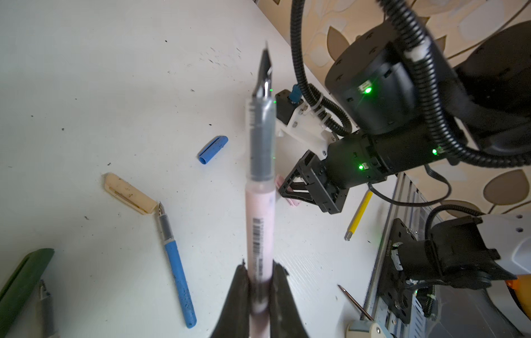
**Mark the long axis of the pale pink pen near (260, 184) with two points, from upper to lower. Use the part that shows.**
(262, 48) and (259, 337)

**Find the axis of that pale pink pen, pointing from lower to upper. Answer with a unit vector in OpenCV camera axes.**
[0.01, -0.96, -0.27]

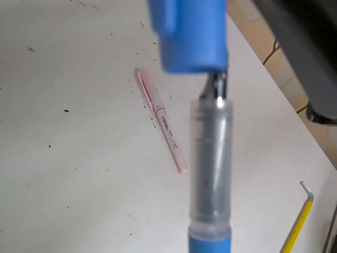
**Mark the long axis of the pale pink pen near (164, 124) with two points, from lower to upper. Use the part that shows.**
(184, 172) and (141, 68)

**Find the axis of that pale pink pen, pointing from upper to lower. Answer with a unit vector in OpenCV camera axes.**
[0.36, 0.82, -0.45]

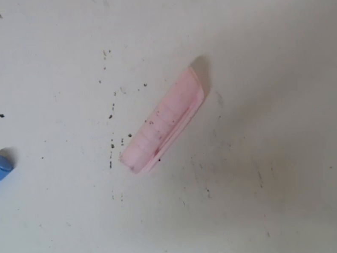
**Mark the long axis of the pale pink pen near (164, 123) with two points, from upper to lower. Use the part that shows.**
(200, 75) and (130, 170)

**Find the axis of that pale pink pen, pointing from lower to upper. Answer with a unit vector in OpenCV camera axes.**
[0.61, -0.78, -0.15]

